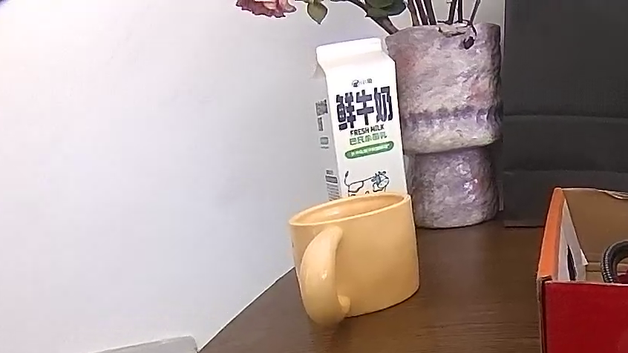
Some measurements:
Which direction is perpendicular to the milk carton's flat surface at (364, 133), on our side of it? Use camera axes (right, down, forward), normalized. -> (0.19, 0.04, -0.98)
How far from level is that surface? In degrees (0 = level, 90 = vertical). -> 89°
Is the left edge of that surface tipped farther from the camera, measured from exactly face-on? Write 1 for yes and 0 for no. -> 0
